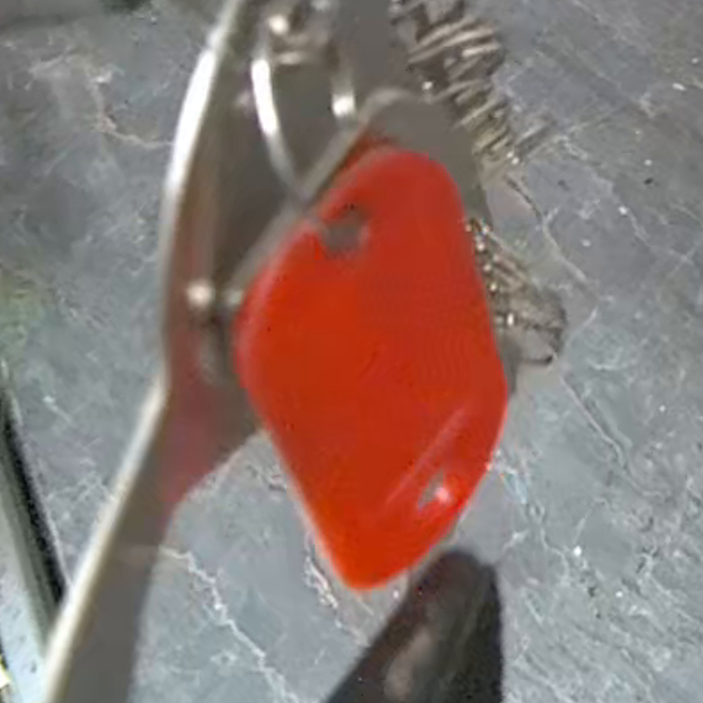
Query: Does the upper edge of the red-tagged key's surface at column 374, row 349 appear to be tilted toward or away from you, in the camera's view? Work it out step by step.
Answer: Normal (right, down, forward): [0.34, 0.48, -0.81]
Result: toward me
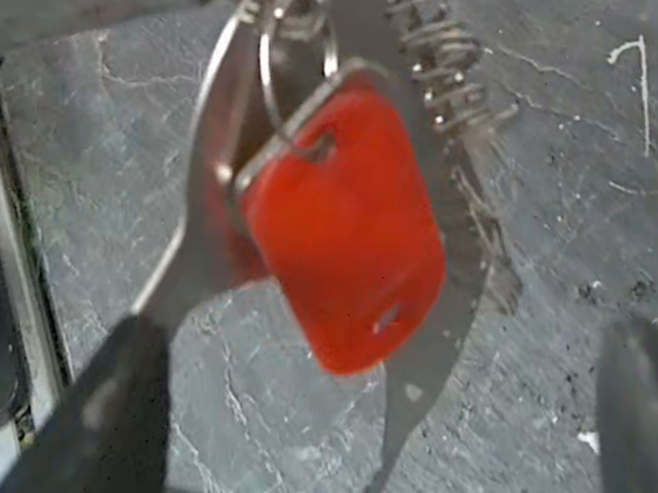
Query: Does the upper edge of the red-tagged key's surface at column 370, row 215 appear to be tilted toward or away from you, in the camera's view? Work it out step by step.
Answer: Normal (right, down, forward): [0.13, 0.53, -0.84]
Result: toward me
